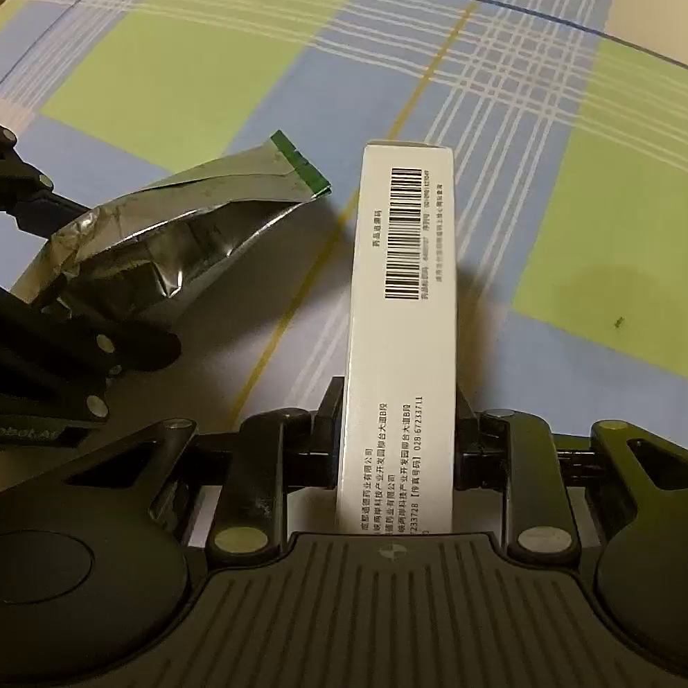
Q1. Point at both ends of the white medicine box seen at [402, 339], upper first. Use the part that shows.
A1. [409, 142] and [394, 534]

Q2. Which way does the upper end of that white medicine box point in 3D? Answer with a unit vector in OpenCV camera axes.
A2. [0.08, -0.95, 0.31]

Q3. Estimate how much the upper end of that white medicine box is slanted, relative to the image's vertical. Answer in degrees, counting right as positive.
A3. 2

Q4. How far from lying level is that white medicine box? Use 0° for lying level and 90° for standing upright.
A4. 5 degrees

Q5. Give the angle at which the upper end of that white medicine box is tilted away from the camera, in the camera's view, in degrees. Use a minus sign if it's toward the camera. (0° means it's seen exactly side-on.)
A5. 22

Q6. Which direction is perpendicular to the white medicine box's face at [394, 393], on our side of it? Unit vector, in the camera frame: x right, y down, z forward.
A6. [-0.04, -0.32, -0.95]

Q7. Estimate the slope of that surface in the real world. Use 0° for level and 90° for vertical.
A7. 8 degrees

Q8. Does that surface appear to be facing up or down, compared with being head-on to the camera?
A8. up

